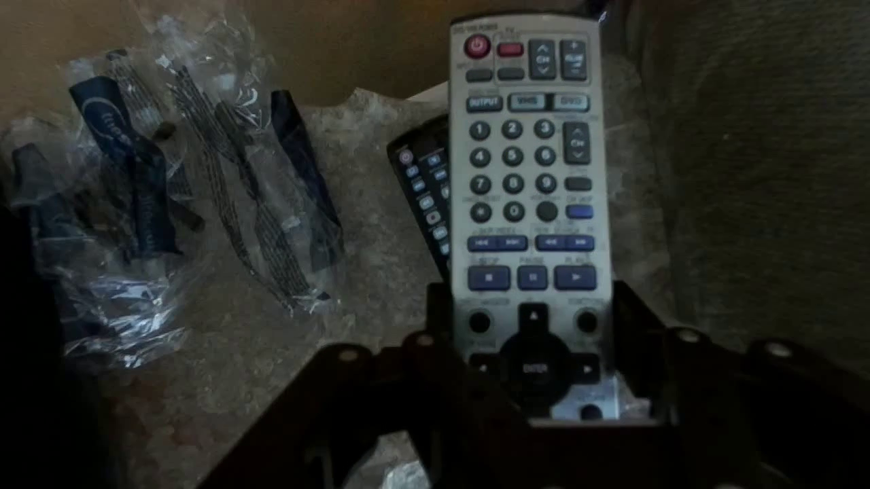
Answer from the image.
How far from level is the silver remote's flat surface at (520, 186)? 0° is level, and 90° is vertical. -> 5 degrees
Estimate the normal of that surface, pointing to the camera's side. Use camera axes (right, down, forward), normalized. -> x=-0.08, y=-0.07, z=-0.99
